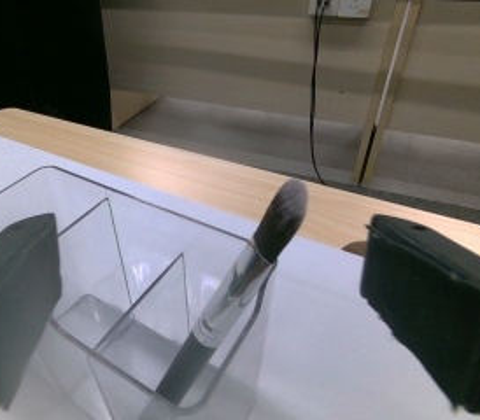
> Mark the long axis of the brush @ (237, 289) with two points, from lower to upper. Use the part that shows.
(164, 399) and (306, 185)
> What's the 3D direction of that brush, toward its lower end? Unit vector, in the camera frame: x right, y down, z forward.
[-0.46, 0.80, 0.37]
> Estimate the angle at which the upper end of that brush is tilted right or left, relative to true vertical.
27 degrees right
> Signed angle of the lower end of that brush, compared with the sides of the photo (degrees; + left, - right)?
33
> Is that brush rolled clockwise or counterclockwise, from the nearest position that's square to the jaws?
clockwise
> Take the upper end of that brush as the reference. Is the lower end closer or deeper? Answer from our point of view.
deeper
